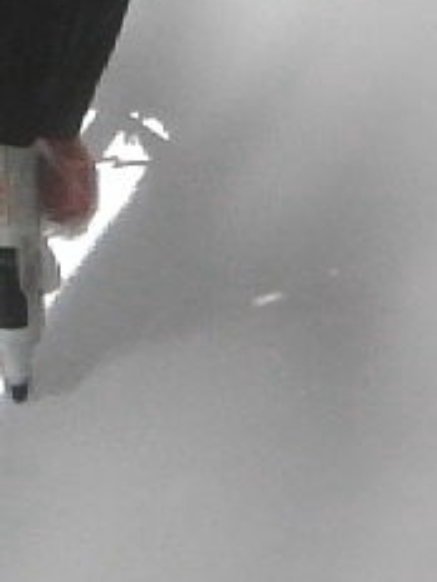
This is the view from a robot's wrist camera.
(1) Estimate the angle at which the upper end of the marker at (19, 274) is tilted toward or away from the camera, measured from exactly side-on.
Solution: Toward by 38 degrees
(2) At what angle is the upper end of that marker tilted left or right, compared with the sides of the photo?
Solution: 0 degrees
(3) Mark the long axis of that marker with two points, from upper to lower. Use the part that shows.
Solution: (20, 147) and (19, 402)
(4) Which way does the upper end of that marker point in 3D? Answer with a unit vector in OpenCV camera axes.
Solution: (0.06, -0.78, -0.62)
